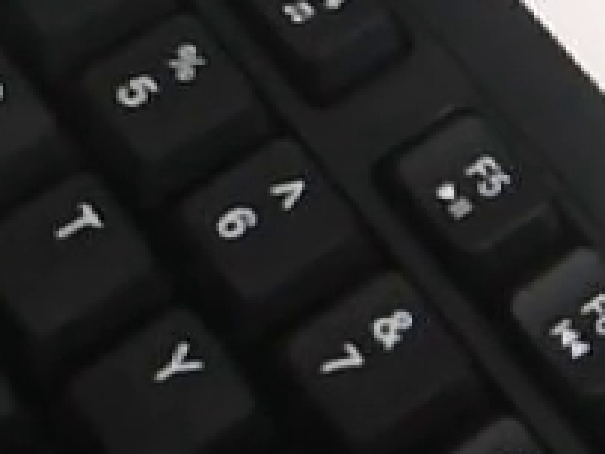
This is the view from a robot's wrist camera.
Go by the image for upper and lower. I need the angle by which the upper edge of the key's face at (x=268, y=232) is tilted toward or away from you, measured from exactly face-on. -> Away by 25°
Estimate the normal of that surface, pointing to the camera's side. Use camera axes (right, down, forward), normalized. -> (-0.07, -0.43, -0.90)
